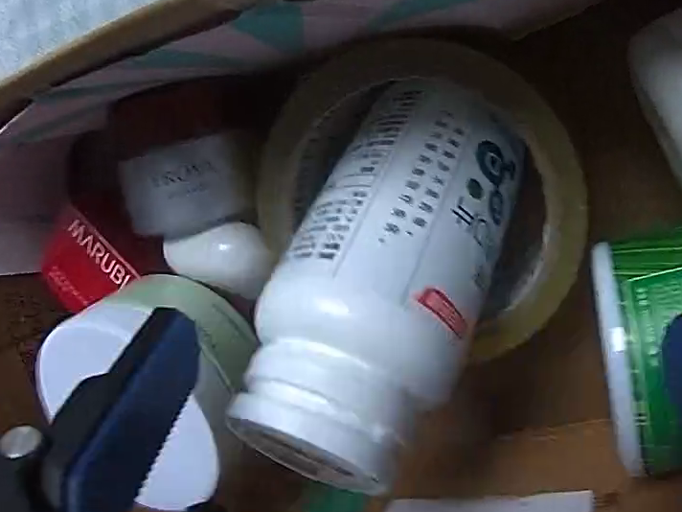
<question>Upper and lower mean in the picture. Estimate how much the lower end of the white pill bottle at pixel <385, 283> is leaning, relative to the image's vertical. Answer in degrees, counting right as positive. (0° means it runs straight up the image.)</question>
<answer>-24</answer>
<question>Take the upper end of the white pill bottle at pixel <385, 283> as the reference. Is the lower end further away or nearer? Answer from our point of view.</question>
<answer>Nearer</answer>
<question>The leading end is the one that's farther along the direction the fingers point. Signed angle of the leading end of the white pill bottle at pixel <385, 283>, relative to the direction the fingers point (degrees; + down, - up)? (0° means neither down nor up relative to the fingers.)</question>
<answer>-40</answer>
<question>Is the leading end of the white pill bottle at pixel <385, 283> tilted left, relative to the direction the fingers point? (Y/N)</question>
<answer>N</answer>
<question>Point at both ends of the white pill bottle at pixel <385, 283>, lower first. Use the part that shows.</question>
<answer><298, 472> and <471, 91></answer>
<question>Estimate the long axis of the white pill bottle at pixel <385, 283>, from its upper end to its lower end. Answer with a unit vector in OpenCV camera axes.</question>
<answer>x=-0.42, y=0.84, z=-0.34</answer>
